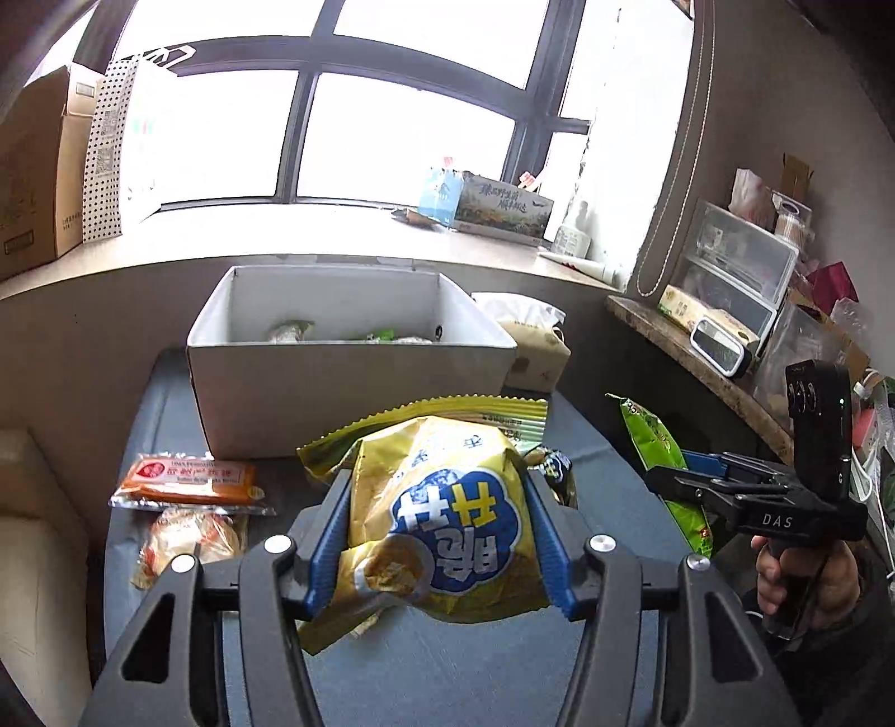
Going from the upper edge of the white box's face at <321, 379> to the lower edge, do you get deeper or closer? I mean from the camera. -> deeper
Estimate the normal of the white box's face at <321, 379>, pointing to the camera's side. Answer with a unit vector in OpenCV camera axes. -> (0.37, 0.53, -0.76)
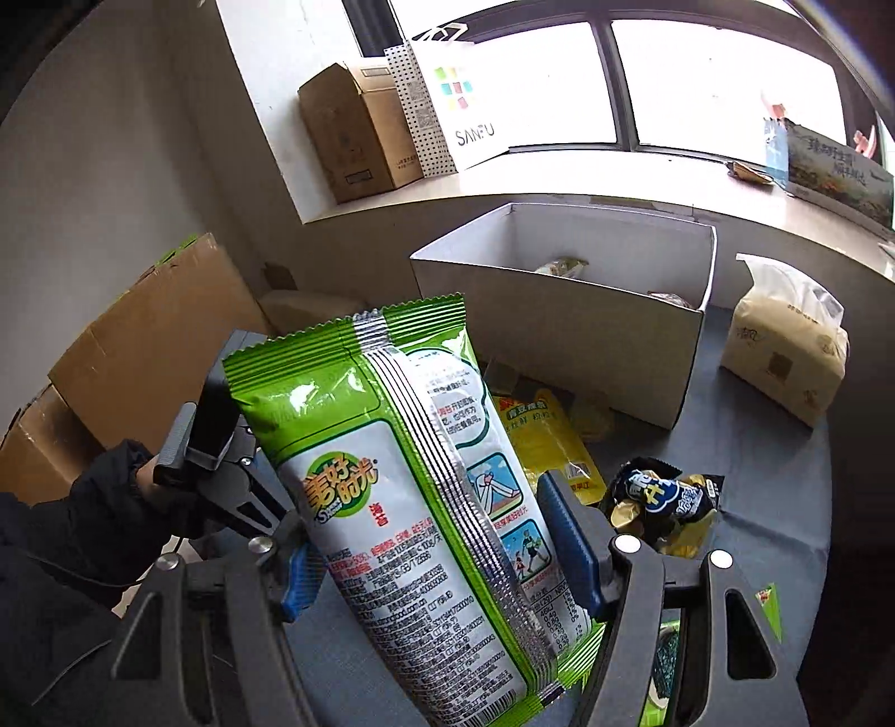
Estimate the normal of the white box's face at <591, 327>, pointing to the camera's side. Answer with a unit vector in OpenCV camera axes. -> (-0.64, 0.60, -0.48)
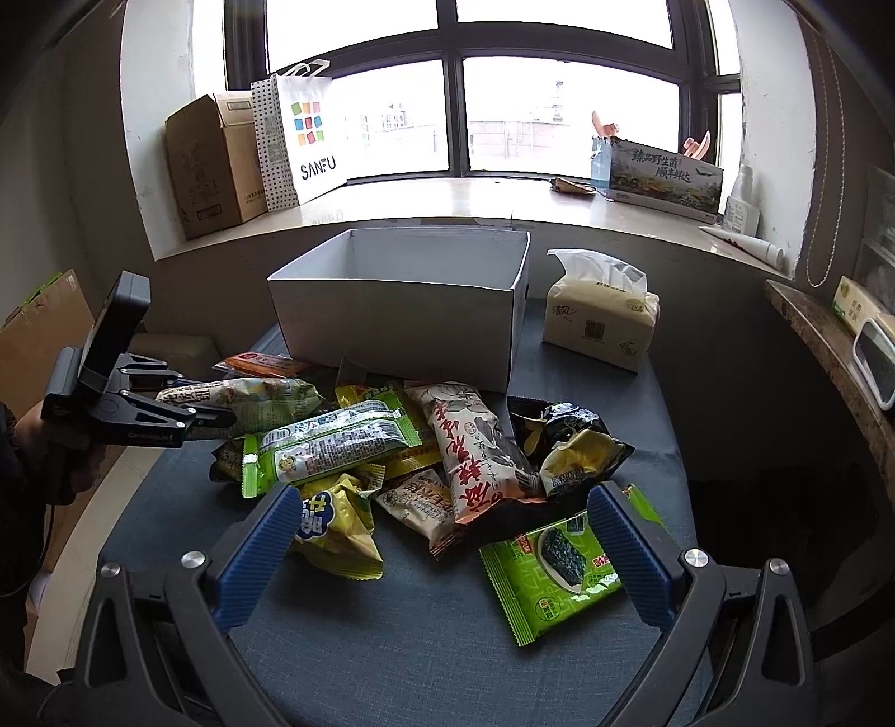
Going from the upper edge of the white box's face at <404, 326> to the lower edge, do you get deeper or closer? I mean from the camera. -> deeper
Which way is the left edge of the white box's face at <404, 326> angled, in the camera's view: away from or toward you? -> away from me
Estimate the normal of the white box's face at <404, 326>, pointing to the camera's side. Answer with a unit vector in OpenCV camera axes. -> (-0.28, 0.59, -0.76)
